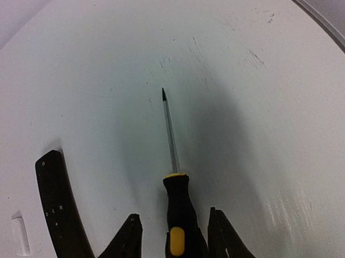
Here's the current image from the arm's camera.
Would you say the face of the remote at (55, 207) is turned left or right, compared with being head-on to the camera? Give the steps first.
Normal (right, down, forward): (-0.28, -0.29, -0.91)
Result: left
